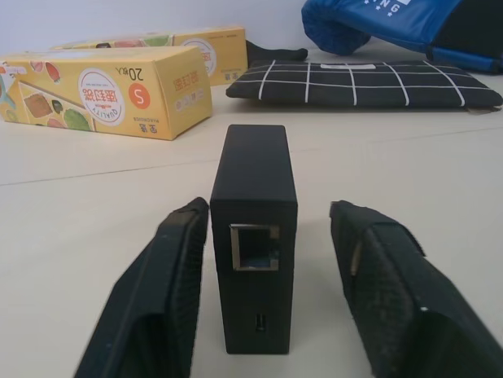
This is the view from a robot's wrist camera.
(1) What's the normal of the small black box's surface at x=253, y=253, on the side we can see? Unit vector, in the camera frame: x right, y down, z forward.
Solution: (-0.06, 0.45, -0.89)
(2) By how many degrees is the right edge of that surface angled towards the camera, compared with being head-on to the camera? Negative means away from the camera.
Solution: 4
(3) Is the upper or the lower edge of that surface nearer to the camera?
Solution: The upper edge
